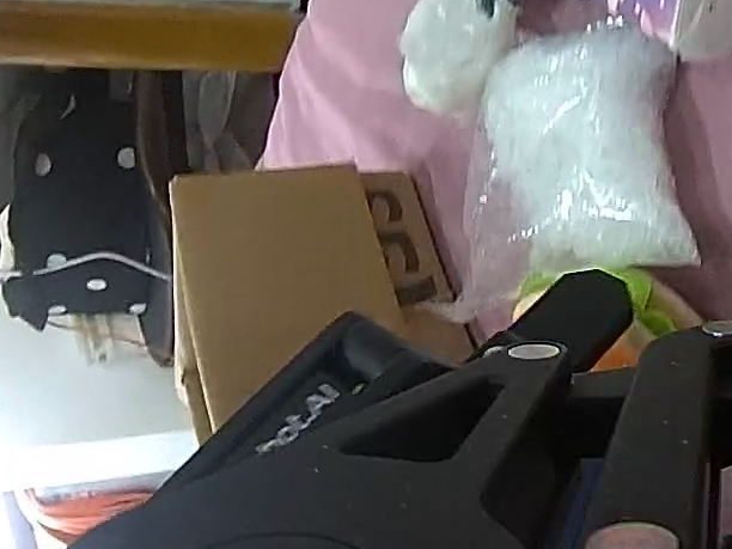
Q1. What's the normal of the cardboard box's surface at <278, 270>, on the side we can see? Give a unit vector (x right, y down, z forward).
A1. [0.08, -0.52, -0.85]

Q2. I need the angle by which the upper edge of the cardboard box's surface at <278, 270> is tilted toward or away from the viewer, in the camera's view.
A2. Away from the viewer by 32°

